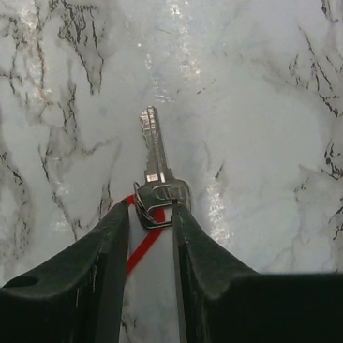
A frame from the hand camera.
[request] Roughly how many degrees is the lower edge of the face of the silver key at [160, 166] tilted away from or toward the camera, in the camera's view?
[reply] toward by 2°
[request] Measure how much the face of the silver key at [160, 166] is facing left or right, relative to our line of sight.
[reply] 0°
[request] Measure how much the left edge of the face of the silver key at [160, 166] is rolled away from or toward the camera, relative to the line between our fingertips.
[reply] toward by 1°
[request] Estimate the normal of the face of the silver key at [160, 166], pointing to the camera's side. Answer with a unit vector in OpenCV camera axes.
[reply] (0.04, -0.02, -1.00)
